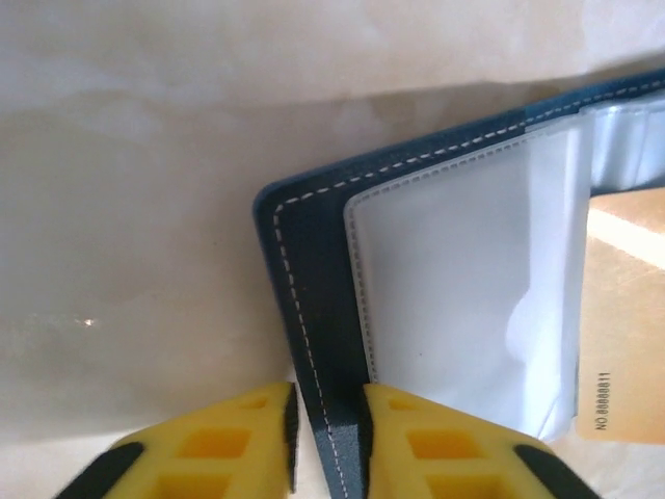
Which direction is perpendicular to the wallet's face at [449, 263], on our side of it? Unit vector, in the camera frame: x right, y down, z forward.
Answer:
x=0.28, y=0.33, z=-0.90
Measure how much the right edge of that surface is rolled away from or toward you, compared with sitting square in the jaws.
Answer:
16 degrees away.
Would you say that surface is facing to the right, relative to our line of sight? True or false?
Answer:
True.
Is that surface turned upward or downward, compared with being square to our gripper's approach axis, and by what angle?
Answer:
5 degrees up.
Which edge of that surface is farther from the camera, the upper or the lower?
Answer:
Lower.
